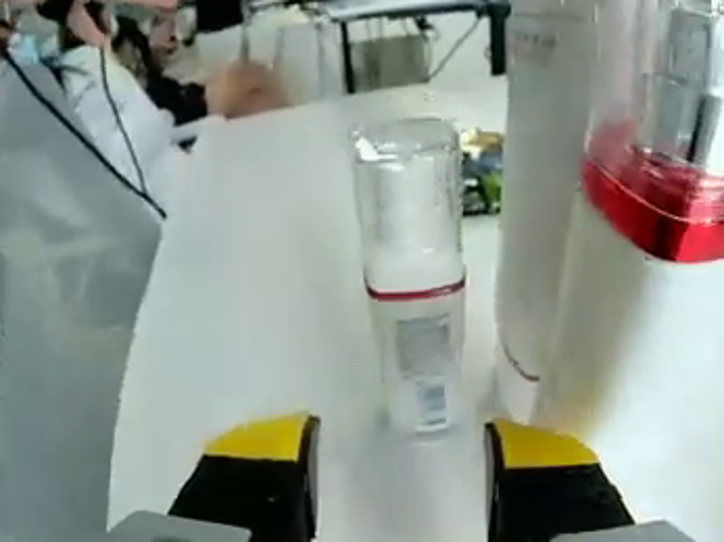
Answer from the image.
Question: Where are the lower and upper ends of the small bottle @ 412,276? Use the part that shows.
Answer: 424,433 and 400,119

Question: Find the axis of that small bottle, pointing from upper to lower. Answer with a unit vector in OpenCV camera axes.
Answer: [0.12, 0.84, 0.53]

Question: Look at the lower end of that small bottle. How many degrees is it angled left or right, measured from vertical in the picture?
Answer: 4° right

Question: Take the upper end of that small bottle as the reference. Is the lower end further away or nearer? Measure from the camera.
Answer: further away

